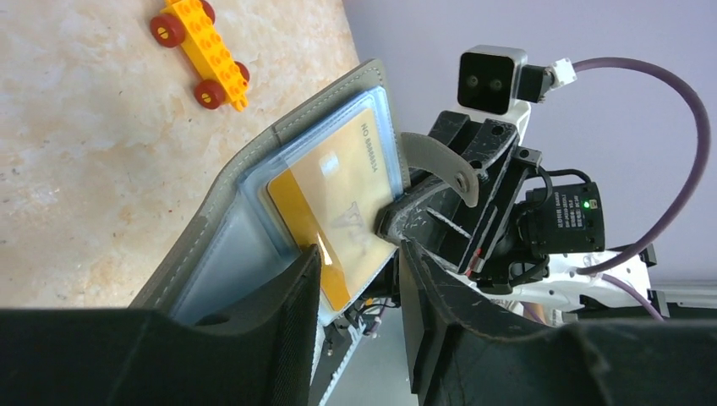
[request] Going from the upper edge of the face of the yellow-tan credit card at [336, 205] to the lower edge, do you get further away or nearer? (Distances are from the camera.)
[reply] further away
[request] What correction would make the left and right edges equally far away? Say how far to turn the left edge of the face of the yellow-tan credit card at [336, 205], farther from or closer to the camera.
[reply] turn it 43 degrees farther from the camera
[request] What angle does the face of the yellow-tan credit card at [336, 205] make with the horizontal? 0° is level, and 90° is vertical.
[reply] 30 degrees
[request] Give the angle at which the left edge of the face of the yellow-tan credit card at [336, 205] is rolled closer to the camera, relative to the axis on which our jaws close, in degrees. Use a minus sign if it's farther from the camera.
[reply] 44
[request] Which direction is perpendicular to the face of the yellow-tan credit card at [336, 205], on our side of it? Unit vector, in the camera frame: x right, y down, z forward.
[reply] (0.68, 0.34, -0.65)
